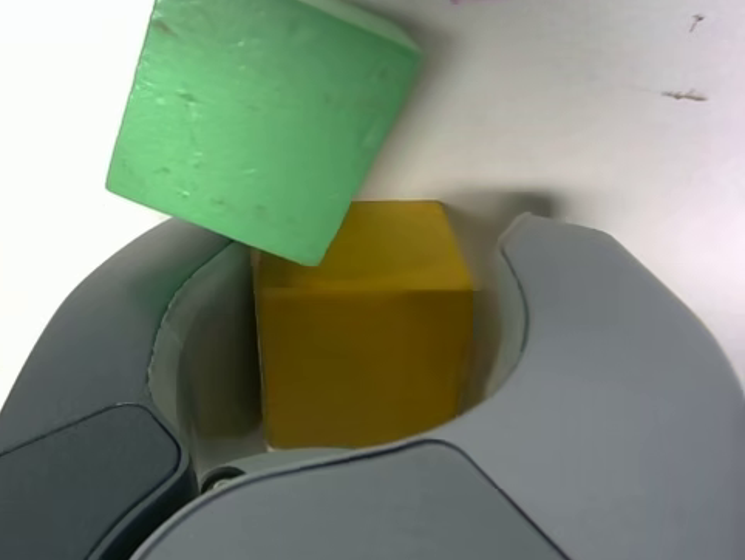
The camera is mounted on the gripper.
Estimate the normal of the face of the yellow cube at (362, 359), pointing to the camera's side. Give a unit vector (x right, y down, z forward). x=0.12, y=0.42, z=-0.90
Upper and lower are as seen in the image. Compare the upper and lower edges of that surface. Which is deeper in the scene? the lower edge
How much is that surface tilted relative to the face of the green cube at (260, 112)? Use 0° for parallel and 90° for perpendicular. 4 degrees
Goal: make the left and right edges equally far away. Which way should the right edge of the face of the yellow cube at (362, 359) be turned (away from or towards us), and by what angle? turn it towards us by 7 degrees
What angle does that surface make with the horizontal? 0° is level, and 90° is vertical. 5 degrees
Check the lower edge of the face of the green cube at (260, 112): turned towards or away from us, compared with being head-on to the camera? away from us
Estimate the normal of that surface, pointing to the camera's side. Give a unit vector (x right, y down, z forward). x=0.12, y=0.49, z=-0.87
